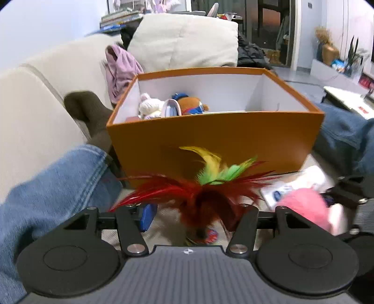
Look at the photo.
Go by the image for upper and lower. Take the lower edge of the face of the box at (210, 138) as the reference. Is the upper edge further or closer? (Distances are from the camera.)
closer
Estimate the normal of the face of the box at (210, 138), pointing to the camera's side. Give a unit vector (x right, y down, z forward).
[0.07, 0.64, -0.76]
